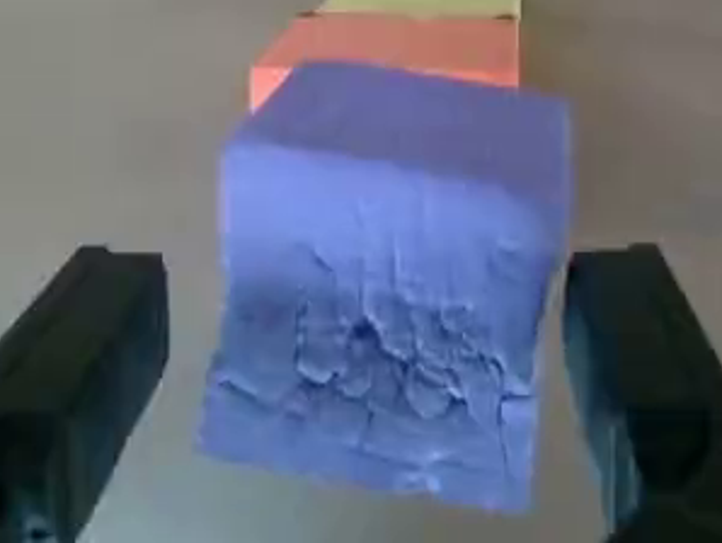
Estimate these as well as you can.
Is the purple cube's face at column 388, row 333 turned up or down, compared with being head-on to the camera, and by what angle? Down by 24°
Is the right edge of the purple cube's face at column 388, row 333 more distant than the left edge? Nope
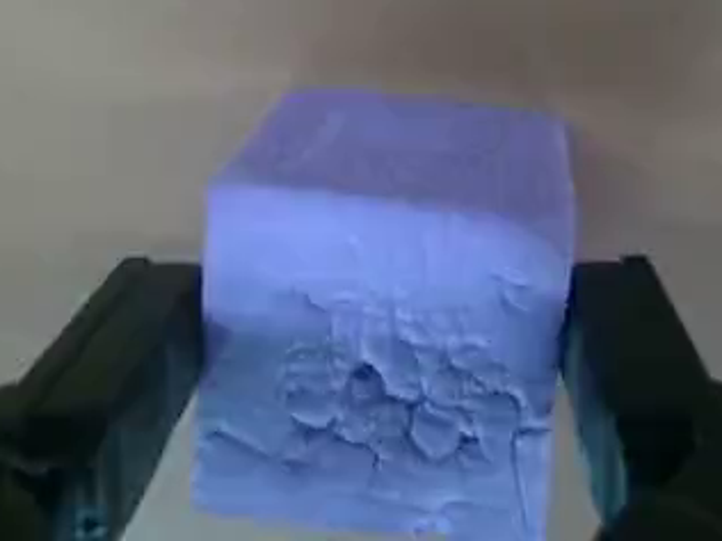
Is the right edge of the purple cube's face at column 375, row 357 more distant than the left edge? Nope
